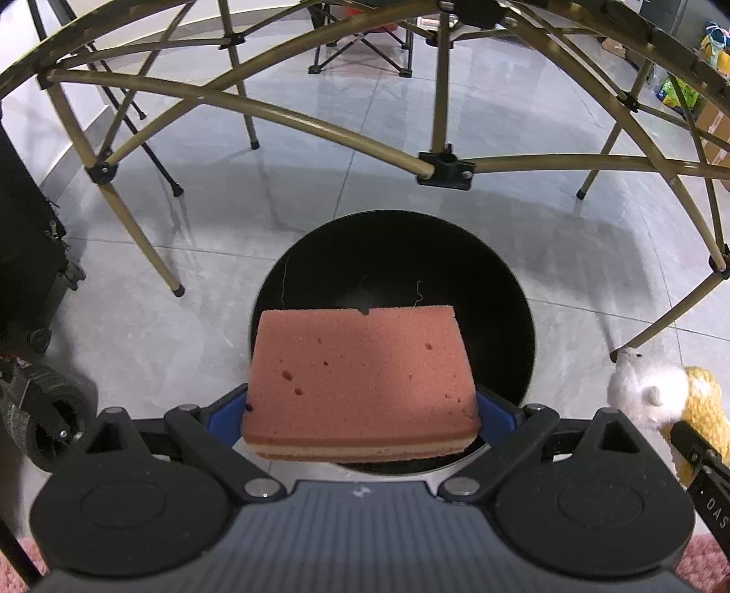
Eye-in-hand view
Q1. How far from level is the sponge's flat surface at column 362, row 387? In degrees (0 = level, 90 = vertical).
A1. 17°

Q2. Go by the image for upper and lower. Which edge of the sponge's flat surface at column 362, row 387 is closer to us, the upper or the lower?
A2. Lower

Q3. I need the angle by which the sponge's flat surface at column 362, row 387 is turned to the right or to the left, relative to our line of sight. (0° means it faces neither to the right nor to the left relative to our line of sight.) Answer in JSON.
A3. {"direction": "right", "degrees": 4}

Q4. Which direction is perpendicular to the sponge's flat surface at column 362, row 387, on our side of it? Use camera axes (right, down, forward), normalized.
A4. x=0.07, y=-0.70, z=-0.71

